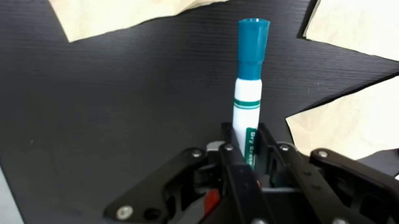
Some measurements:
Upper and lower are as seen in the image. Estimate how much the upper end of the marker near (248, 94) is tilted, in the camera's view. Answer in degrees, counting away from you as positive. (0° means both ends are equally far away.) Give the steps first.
Ends: upper (252, 18); lower (244, 166)
Axis, lower to upper (right, down, forward): x=-0.03, y=-0.92, z=-0.38
Result: -20

